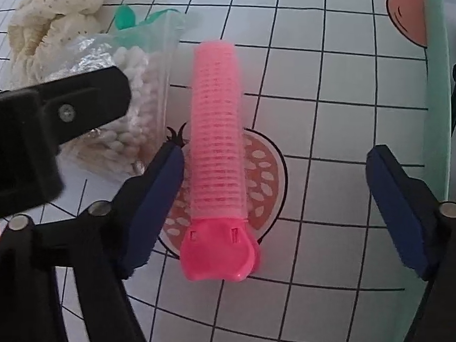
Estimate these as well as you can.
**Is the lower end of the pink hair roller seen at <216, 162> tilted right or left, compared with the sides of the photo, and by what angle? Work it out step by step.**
Ends: lower <223, 281>; upper <216, 41>
Result: 1 degree right

